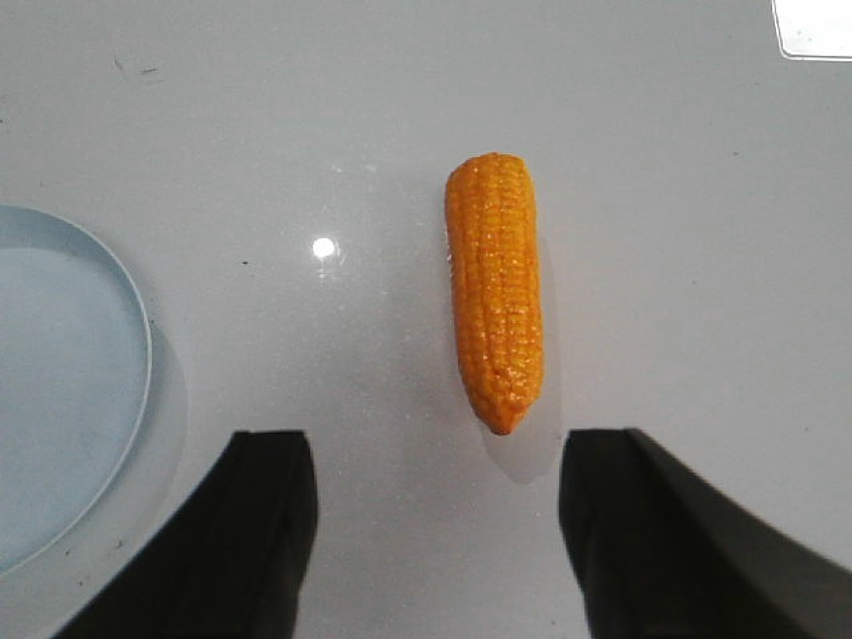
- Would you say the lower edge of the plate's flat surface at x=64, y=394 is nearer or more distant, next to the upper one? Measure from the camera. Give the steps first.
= Normal (right, down, forward): x=-0.06, y=-0.40, z=-0.91
Result: Nearer.
